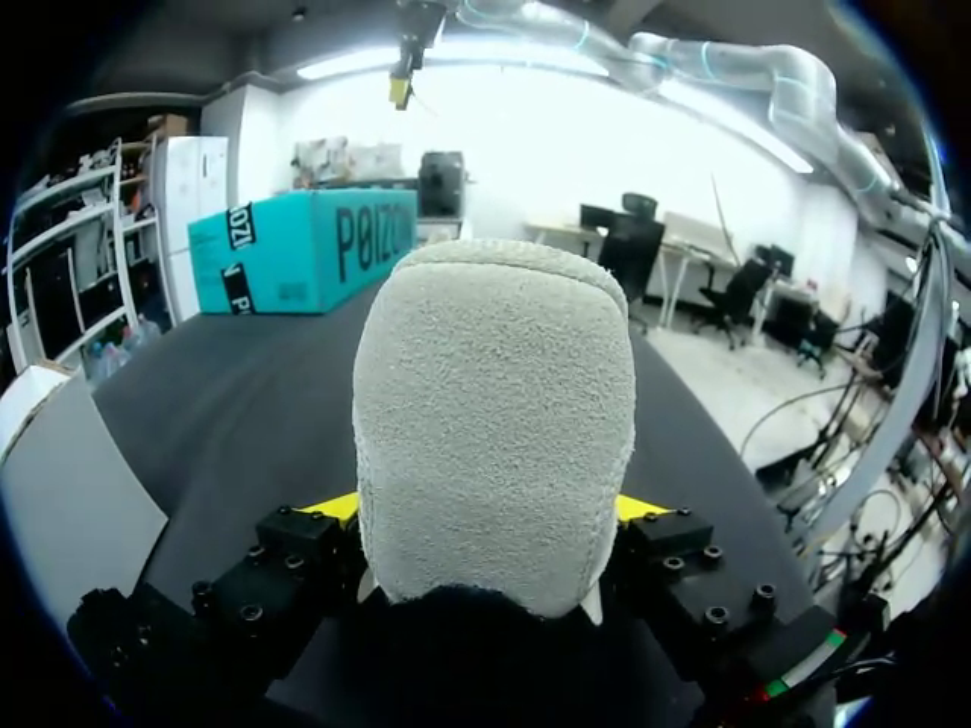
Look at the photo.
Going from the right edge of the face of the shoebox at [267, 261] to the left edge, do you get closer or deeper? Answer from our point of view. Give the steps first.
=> Normal (right, down, forward): (-0.08, 0.49, -0.87)
Result: Deeper.
